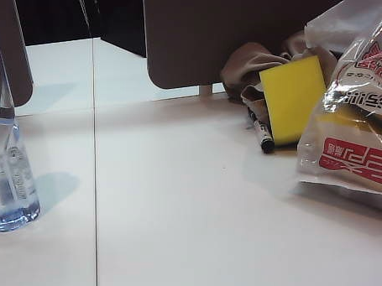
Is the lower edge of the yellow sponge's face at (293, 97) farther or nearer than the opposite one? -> Nearer
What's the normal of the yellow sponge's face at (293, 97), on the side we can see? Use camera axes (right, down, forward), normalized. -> x=-0.29, y=-0.36, z=-0.89
